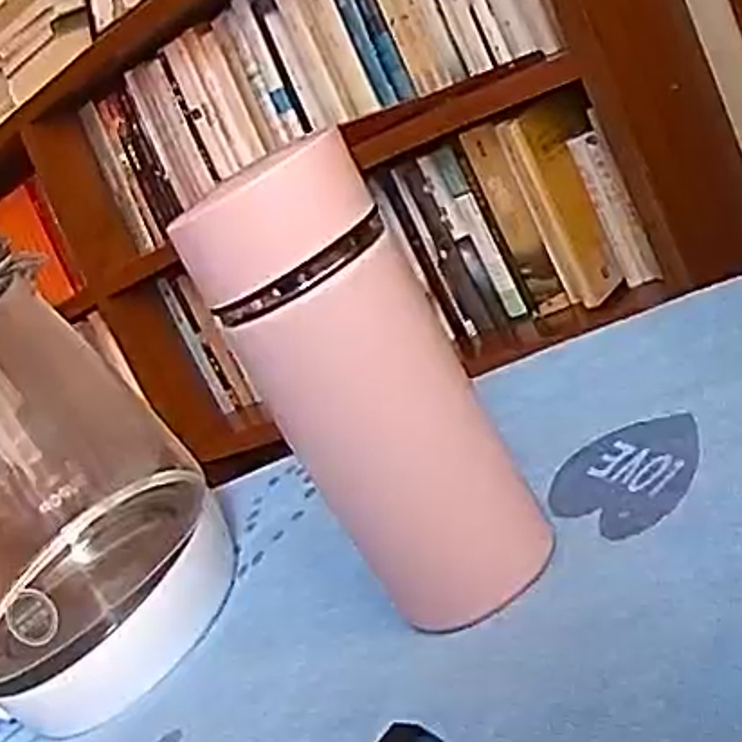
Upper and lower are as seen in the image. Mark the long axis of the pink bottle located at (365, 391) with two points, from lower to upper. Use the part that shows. (496, 609) and (249, 166)
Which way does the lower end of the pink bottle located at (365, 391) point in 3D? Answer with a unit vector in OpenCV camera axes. (0.48, 0.83, 0.29)
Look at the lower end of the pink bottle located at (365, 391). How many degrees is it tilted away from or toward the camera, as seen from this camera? Away from the camera by 18°
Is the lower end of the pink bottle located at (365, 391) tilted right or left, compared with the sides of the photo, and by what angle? Right by 29°
